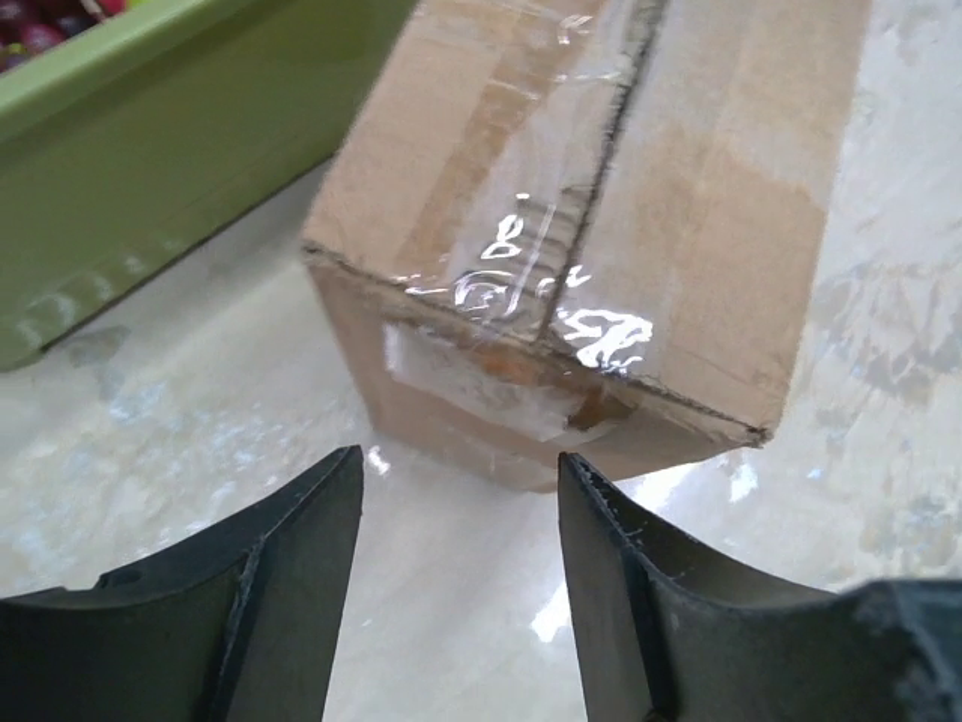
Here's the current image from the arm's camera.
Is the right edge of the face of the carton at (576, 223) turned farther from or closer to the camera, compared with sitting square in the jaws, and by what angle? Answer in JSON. {"direction": "farther", "degrees": 1}
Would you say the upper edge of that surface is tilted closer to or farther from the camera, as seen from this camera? Farther.
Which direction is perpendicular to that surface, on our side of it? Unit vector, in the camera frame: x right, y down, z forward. [0.02, -0.27, -0.96]
